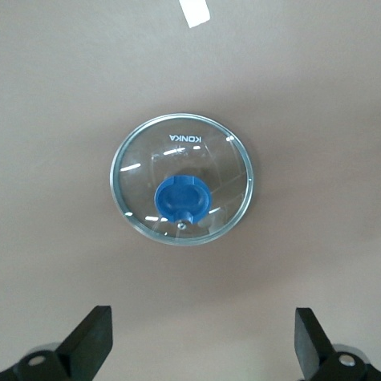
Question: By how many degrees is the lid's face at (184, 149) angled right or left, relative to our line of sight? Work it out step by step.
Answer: Normal (right, down, forward): [-0.01, 0.37, -0.93]
Result: left by 2 deg

